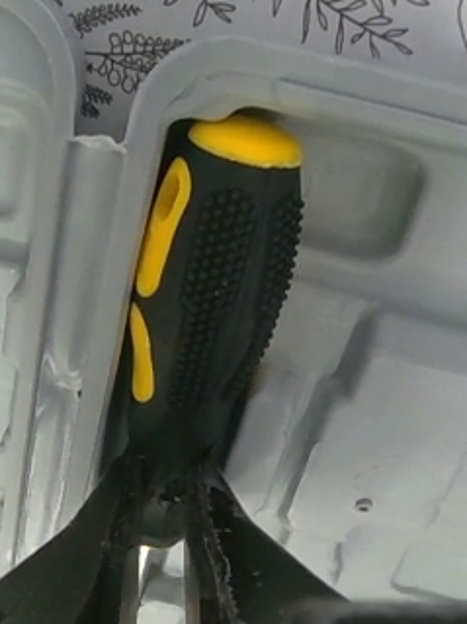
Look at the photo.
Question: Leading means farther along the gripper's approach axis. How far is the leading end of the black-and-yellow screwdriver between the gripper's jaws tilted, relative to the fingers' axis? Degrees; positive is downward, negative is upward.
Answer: -73

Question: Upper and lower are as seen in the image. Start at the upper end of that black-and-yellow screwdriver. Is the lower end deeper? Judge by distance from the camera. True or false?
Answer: True.

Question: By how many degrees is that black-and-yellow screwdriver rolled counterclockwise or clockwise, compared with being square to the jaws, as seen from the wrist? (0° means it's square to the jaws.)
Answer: Clockwise by 10 deg.

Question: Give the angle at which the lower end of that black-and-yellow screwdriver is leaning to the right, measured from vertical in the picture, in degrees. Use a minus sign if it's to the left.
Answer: -12

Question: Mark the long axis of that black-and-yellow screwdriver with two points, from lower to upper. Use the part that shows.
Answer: (167,475) and (245,115)

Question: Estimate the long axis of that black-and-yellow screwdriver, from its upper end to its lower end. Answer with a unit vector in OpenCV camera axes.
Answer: [-0.21, 0.87, 0.45]

